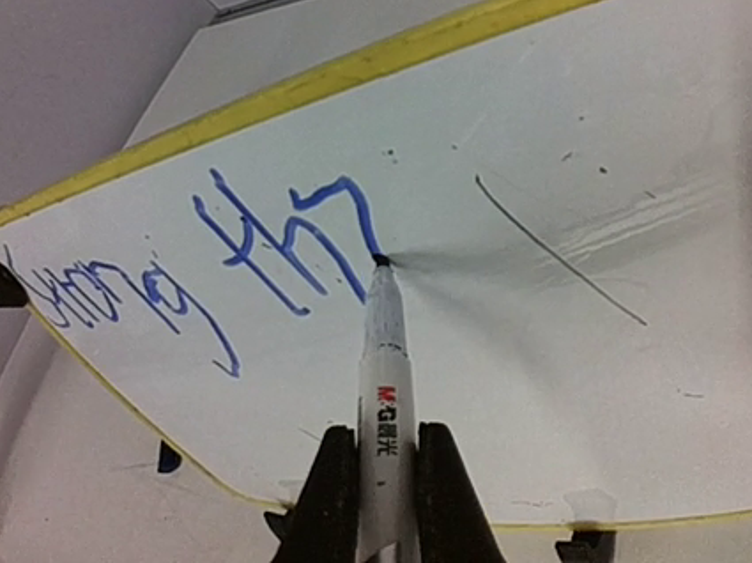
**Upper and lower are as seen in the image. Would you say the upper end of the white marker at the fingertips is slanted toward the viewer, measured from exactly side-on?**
no

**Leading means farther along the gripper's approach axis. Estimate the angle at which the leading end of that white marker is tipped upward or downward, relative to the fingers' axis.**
down by 10 deg

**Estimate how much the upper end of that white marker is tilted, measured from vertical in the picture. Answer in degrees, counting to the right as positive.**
-1

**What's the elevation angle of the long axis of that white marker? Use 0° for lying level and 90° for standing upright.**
24 deg

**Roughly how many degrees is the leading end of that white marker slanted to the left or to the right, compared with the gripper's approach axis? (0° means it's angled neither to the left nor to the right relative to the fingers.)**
left by 1 deg

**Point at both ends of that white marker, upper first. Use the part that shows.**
<384, 255> and <389, 562>

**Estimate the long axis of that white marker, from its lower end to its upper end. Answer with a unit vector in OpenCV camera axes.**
(0.01, -0.50, 0.87)

